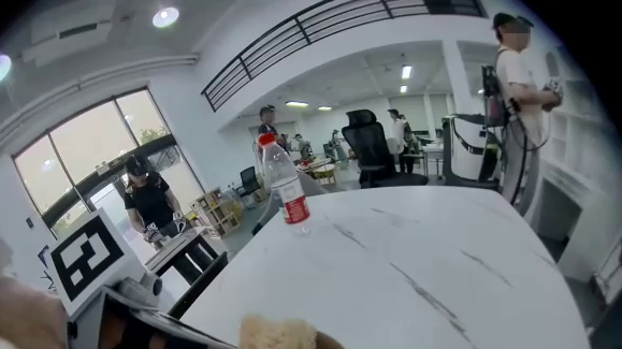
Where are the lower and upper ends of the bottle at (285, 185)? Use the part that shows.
(303, 234) and (264, 134)
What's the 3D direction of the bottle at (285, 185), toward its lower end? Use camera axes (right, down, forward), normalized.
[0.32, 0.95, 0.04]
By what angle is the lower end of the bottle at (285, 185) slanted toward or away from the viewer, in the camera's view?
away from the viewer by 3°
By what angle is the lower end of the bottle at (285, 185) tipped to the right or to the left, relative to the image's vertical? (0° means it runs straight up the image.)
to the right by 21°
